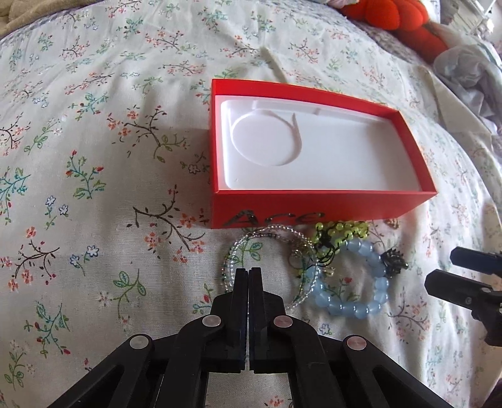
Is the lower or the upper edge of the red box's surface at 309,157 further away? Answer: upper
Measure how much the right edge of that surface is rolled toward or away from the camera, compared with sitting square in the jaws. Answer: away by 8°
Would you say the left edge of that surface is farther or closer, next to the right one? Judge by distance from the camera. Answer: closer
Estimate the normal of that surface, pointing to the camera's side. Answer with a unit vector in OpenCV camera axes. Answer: [0.15, -0.39, -0.91]
